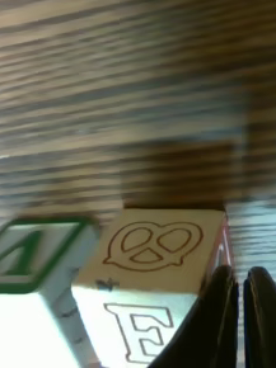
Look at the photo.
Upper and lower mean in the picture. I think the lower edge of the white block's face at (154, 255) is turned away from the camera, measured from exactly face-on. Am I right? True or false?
False
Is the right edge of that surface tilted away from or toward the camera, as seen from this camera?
Toward
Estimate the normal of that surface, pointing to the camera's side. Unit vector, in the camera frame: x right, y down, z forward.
[-0.22, -0.84, -0.50]
